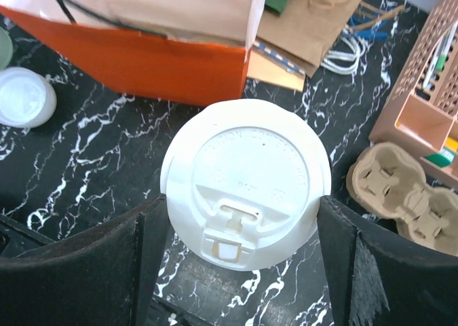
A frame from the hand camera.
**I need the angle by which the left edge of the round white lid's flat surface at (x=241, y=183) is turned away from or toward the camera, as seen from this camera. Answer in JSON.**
{"direction": "away", "degrees": 2}

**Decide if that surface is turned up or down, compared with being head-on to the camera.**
Down.

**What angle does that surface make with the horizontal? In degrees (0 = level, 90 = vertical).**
21°.

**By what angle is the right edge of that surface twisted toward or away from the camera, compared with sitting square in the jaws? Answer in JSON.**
{"direction": "none", "degrees": 0}

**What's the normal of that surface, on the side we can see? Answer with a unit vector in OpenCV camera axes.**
x=-0.08, y=0.21, z=-0.97

